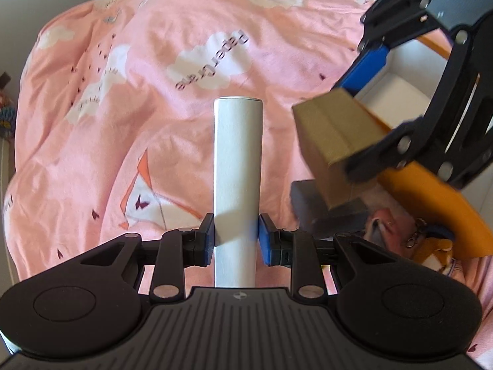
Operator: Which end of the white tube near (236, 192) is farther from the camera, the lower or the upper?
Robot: Lower
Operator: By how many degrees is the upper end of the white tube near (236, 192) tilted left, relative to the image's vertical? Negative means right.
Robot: -2
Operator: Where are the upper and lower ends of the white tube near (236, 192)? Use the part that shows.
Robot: (240, 96) and (233, 288)
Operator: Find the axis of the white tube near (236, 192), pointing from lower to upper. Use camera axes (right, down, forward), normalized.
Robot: x=0.04, y=-0.97, z=-0.23
